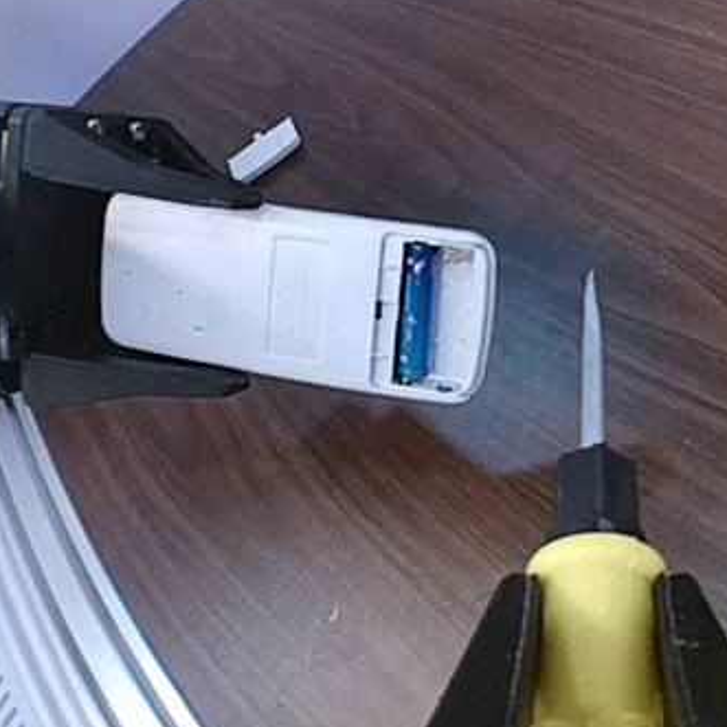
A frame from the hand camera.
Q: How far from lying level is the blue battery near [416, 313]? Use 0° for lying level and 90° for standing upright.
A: 36 degrees
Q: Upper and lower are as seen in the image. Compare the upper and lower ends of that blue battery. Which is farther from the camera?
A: The lower end
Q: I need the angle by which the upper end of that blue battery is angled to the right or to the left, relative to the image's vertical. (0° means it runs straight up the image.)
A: To the right by 4 degrees
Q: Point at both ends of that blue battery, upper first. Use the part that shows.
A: [422, 243] and [412, 384]
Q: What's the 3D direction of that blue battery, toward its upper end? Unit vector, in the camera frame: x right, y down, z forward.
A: x=0.06, y=-0.96, z=-0.28
